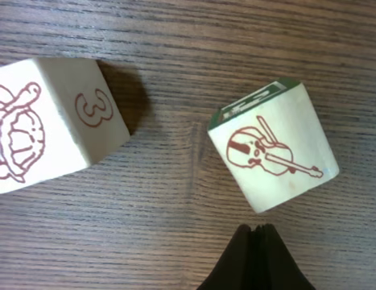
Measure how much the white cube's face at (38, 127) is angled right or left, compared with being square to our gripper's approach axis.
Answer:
4 degrees right
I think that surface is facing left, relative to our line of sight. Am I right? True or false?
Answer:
true
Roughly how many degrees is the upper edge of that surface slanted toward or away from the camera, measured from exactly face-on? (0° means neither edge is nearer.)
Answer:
20 degrees toward the camera
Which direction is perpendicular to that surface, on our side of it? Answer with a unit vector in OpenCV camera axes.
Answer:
(-0.19, 0.33, -0.93)
